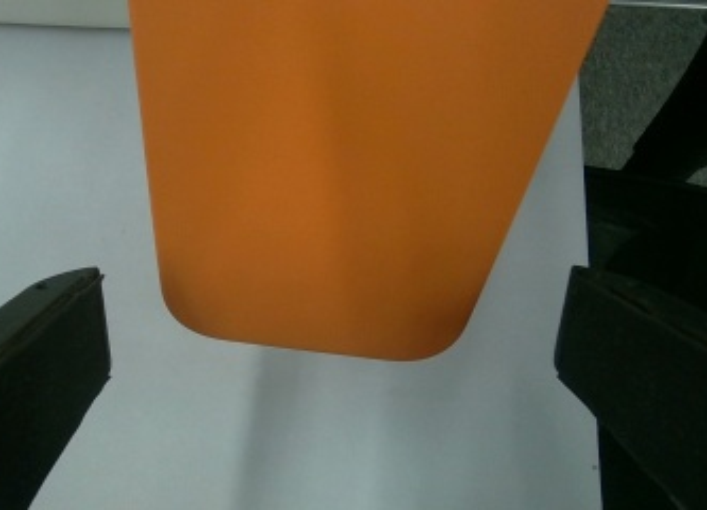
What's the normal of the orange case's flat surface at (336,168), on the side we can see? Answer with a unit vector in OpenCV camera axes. x=0.02, y=0.59, z=-0.81
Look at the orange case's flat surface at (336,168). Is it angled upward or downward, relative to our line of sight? down
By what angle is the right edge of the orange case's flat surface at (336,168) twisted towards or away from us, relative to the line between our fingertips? towards by 6°
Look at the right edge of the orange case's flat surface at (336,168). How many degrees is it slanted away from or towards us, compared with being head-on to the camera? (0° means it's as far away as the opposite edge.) 0°
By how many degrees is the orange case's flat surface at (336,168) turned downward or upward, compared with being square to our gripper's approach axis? down by 19°
